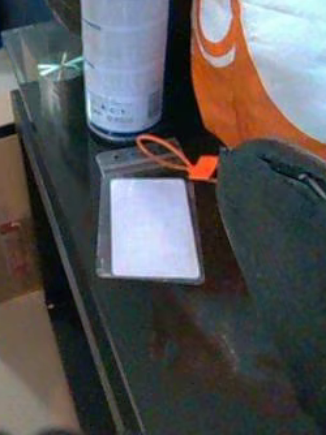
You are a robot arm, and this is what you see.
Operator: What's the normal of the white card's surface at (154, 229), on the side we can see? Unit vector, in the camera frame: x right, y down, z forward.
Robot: x=0.07, y=-0.62, z=-0.78
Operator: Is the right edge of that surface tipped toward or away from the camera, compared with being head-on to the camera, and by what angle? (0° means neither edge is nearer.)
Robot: 5° away from the camera
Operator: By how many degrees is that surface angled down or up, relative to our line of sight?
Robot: 37° up
